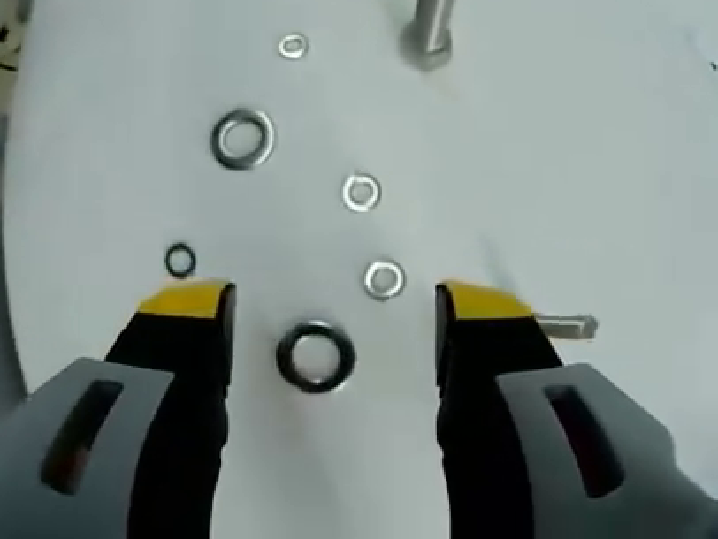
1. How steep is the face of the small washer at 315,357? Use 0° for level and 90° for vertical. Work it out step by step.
Normal (right, down, forward): x=0.01, y=-0.08, z=-1.00
Up: x=0.02, y=-0.09, z=-1.00
Result: 1 degree
